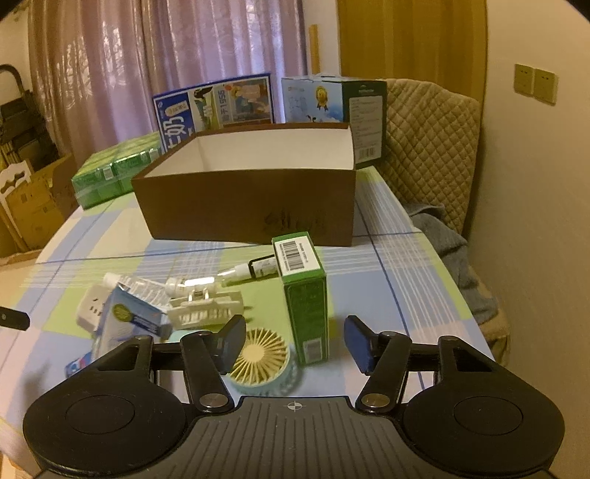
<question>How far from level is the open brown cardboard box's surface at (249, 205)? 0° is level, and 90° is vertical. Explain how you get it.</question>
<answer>Normal (right, down, forward): [-0.15, 0.62, -0.77]
Up: [-0.07, -0.80, -0.60]
Result: 88°</answer>
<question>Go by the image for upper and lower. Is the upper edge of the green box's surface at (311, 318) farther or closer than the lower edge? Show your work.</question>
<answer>Normal (right, down, forward): [0.23, 0.54, -0.81]
Result: Closer</answer>
